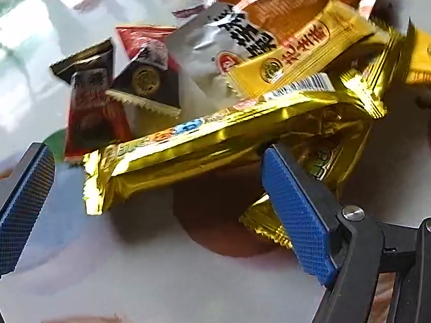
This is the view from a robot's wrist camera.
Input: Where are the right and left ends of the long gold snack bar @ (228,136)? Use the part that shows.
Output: (372,77) and (78,181)
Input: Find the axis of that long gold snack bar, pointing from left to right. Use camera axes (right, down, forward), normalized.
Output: (0.94, -0.30, -0.15)
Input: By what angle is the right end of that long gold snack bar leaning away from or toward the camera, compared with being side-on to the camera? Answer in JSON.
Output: {"direction": "toward", "degrees": 6}
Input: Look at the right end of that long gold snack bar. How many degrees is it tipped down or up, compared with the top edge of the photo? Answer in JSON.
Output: {"direction": "up", "degrees": 20}
